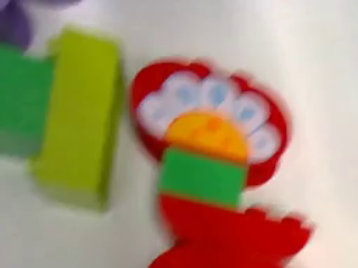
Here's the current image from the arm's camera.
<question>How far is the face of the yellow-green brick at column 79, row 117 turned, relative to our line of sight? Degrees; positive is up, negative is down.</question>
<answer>23</answer>
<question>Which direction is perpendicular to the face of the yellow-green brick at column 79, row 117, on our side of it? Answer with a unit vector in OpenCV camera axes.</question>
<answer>(0.02, -0.38, -0.93)</answer>
